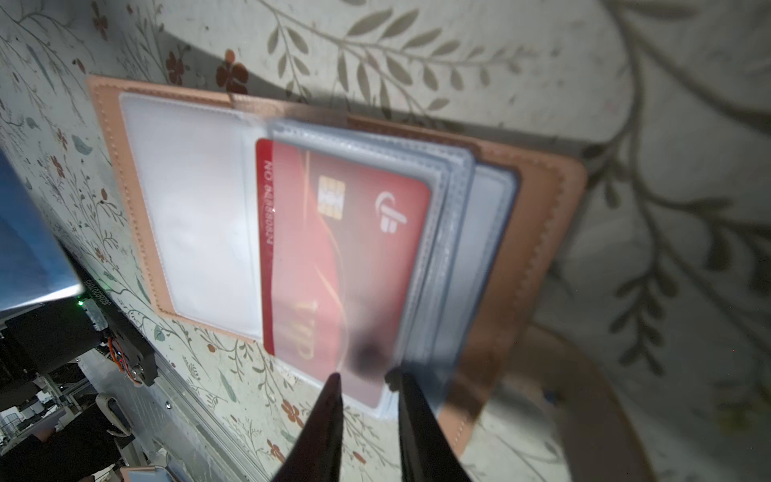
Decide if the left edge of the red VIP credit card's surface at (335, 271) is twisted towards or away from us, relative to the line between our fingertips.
Away.
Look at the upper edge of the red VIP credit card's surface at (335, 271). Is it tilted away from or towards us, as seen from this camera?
Towards.
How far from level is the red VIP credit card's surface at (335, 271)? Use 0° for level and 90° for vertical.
8 degrees.
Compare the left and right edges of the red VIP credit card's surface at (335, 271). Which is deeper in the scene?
Left.
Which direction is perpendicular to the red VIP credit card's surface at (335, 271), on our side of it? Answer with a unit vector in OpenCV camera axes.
(-0.33, 0.38, -0.86)
